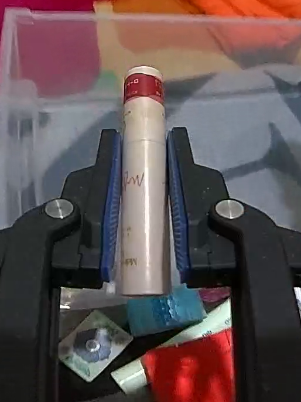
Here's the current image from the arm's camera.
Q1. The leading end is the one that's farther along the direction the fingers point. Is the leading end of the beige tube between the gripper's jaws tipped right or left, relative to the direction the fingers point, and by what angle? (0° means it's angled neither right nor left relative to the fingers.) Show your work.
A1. Ends: upper (143, 66); lower (144, 295)
Axis, lower to upper (right, down, forward): [-0.01, -0.91, 0.41]
Fingers: [-0.02, -0.64, 0.77]
Result: 0°.

